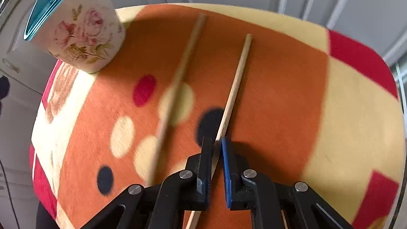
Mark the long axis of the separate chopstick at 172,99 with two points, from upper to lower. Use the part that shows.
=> 202,14 and 149,186
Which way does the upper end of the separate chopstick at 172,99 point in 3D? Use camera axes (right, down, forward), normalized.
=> (0.24, -0.95, 0.19)
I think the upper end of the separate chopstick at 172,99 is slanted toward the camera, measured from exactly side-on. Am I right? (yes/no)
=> no
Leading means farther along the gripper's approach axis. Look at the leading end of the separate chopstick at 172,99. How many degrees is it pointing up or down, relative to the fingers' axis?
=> 58° up
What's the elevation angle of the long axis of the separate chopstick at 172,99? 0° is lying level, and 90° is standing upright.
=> 1°
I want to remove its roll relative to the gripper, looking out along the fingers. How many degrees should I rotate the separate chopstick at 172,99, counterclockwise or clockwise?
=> turn it 15° counterclockwise
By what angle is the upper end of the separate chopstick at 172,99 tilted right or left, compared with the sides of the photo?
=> 17° right
